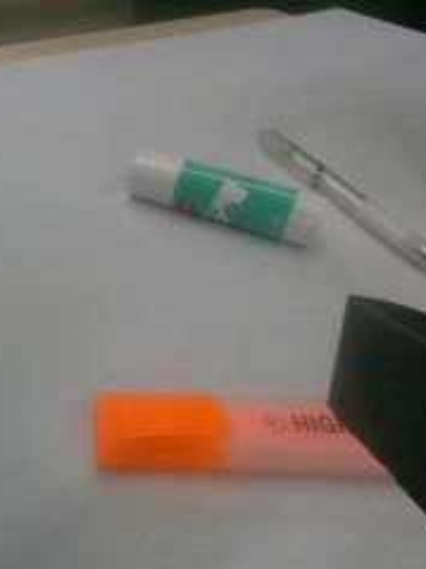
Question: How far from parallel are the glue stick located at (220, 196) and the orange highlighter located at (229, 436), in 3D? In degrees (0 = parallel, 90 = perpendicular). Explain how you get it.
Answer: Ends: left (130, 170); right (318, 225)
Axis, right to left (right, down, forward): x=-0.94, y=-0.35, z=0.07
Other ends: right (388, 446); left (95, 427)
Other axis, left to right: x=0.95, y=0.07, z=0.30
Result: 27°

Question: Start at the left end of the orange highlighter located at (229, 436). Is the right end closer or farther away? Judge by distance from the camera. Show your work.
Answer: Ends: right (388, 446); left (95, 427)
Axis, left to right (right, down, forward): x=0.95, y=0.07, z=0.30
Result: Farther away

